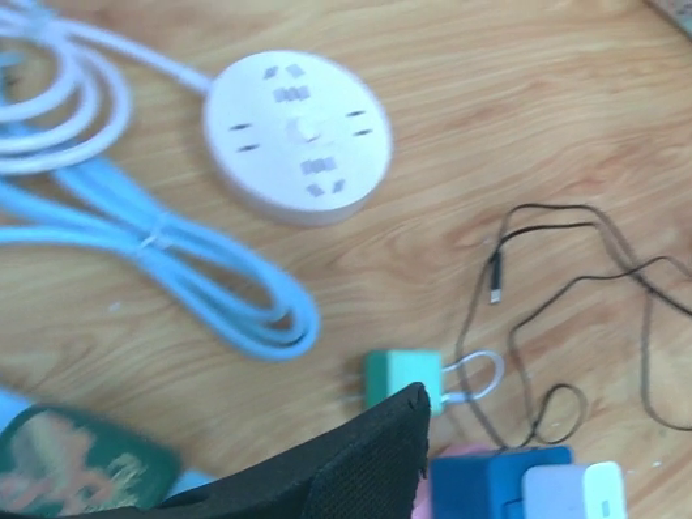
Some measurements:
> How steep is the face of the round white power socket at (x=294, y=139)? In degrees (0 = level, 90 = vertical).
0°
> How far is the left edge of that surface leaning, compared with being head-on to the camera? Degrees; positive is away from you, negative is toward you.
-7
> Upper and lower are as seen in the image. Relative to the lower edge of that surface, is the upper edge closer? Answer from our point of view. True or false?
false
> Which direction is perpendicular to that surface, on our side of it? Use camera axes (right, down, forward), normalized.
x=0.17, y=-0.28, z=-0.95
